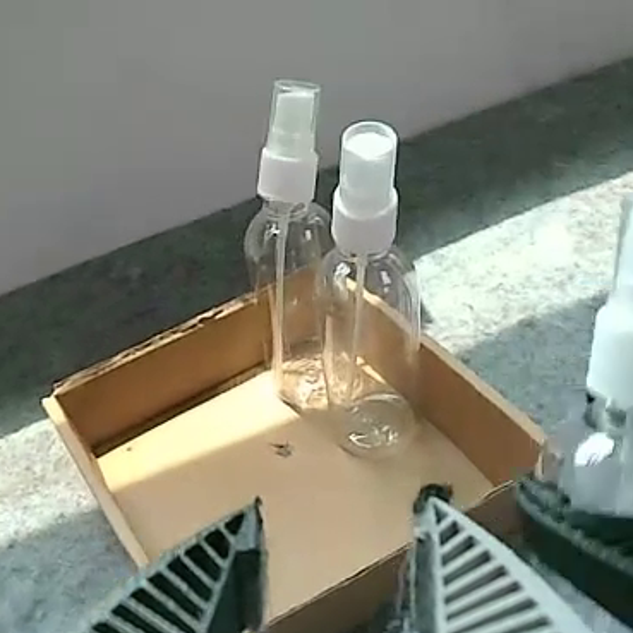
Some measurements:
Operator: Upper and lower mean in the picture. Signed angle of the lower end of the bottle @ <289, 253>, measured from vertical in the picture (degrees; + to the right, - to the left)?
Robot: 1
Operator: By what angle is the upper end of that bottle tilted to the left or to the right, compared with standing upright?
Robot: 6° right
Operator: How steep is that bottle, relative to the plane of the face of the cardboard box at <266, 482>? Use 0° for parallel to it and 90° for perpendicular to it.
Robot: 82°
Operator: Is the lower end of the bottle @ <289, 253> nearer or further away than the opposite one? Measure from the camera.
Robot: Further away
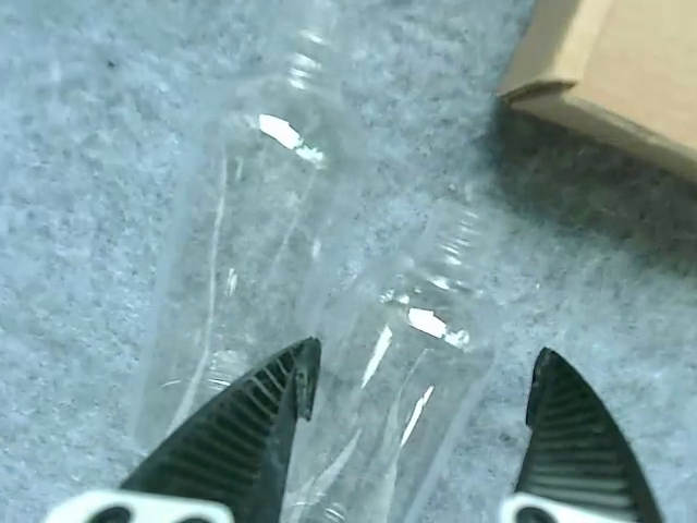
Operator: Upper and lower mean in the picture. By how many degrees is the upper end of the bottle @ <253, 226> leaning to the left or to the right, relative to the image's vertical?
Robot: 22° right
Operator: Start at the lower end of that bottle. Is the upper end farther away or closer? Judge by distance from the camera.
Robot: Closer
